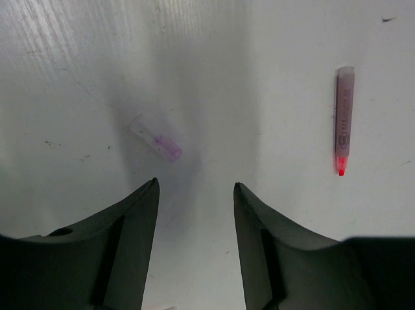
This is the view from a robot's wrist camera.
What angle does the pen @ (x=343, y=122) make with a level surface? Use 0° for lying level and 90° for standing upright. 0°
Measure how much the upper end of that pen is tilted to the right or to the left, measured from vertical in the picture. 4° right
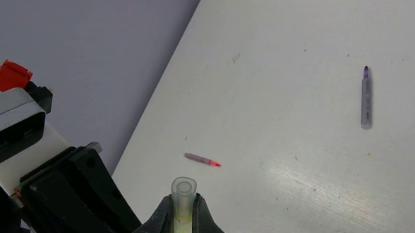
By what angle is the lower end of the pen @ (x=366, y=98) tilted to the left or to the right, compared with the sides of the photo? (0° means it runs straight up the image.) 1° left
